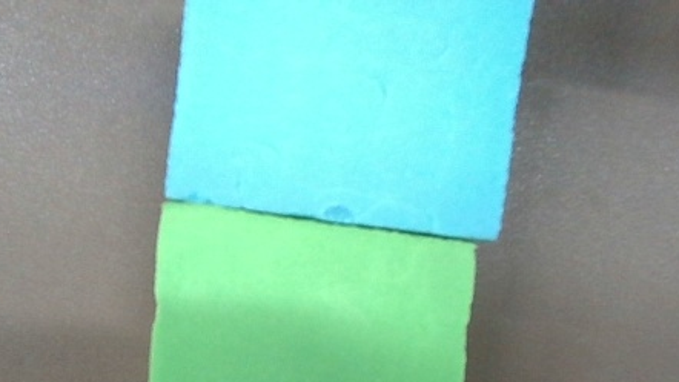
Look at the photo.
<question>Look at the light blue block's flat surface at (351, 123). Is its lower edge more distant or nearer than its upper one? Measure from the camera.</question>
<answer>Nearer.</answer>
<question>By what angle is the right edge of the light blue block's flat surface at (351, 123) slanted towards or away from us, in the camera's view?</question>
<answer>5 degrees away.</answer>
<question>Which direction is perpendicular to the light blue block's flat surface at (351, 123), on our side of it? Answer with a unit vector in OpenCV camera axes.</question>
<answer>[0.06, -0.16, -0.99]</answer>
